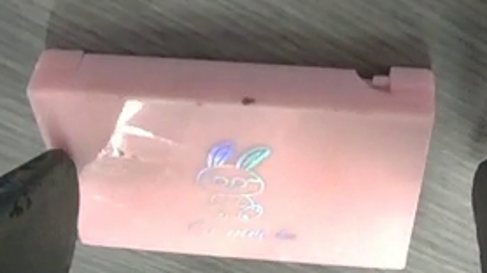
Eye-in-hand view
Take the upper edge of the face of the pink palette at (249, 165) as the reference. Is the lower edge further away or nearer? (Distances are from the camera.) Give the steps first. Normal (right, down, forward): x=-0.11, y=0.75, z=-0.65
Result: further away
